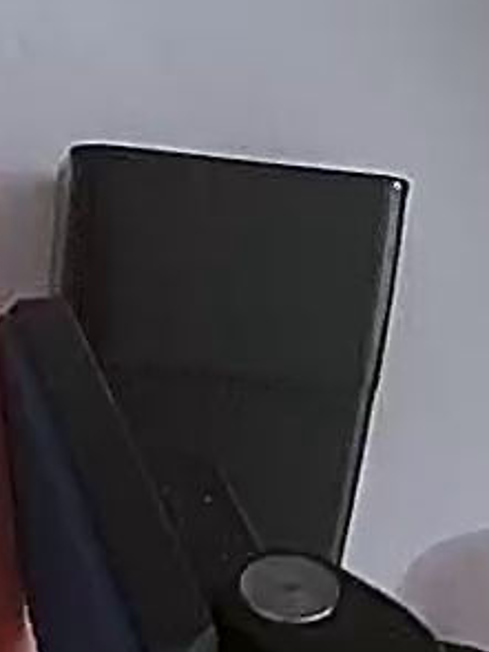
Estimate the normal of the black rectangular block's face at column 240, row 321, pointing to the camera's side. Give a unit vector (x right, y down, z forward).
x=0.22, y=0.05, z=-0.97
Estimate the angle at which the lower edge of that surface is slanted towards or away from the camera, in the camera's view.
3 degrees away.
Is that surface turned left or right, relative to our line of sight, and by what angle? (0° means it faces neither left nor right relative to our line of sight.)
12 degrees right.
